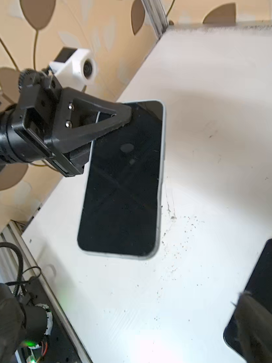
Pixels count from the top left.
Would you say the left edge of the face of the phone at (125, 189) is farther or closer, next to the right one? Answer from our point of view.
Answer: Farther.
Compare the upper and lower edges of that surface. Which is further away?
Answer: Upper.
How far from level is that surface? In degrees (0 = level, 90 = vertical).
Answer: 14 degrees.
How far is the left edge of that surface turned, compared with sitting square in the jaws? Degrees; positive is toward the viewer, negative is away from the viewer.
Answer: -17
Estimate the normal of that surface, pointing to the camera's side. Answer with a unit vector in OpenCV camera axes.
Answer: x=-0.24, y=-0.40, z=-0.89
